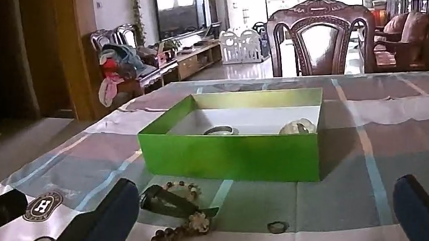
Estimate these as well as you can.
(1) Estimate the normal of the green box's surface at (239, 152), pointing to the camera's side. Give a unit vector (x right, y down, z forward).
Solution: [-0.35, 0.41, -0.84]
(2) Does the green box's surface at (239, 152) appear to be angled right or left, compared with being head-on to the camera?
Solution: Left.
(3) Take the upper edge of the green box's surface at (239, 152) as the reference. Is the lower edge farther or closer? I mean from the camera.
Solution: Farther.
